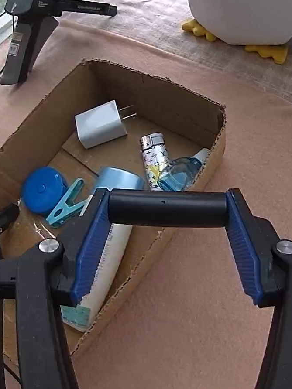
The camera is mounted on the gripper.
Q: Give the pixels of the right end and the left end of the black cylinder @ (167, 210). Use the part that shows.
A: (227, 210) and (108, 206)
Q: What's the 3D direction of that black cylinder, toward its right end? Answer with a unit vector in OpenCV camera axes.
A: (1.00, 0.05, -0.08)
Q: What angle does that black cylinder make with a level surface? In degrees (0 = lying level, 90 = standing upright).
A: 9°
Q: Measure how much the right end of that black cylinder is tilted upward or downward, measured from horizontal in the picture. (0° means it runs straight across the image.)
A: 2° down
